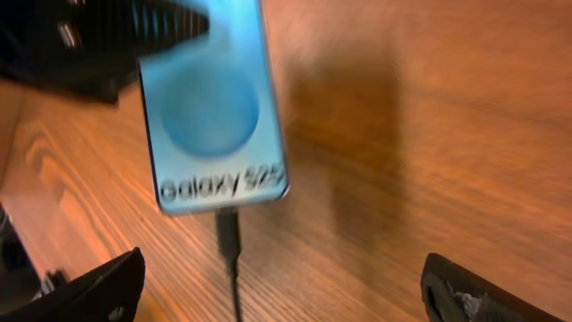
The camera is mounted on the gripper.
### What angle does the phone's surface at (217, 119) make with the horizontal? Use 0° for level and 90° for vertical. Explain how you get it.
Normal (right, down, forward): x=-0.04, y=-0.04, z=-1.00
Up: x=-0.54, y=-0.10, z=-0.84
Result: 31 deg

